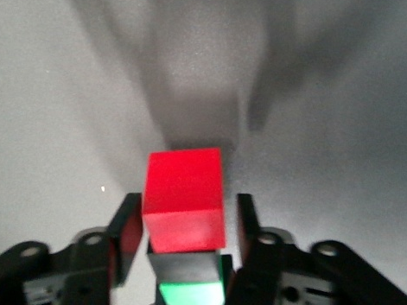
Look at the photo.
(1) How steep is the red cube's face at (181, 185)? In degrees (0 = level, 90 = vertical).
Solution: 90°
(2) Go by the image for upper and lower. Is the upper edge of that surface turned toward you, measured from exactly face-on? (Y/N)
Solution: N
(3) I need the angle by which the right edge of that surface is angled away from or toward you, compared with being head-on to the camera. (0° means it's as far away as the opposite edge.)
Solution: Toward by 6°
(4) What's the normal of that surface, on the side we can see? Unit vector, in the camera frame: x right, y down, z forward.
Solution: (-0.04, -0.69, -0.72)
